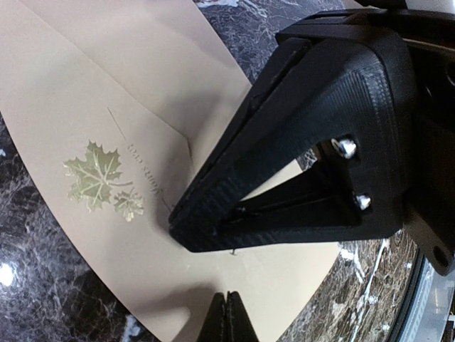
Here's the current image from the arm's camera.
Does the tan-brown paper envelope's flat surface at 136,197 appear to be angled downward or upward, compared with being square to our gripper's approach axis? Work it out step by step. Normal (right, down, forward): x=0.50, y=-0.16, z=-0.85
Fingers: x=-0.02, y=-0.40, z=0.92
Result: upward
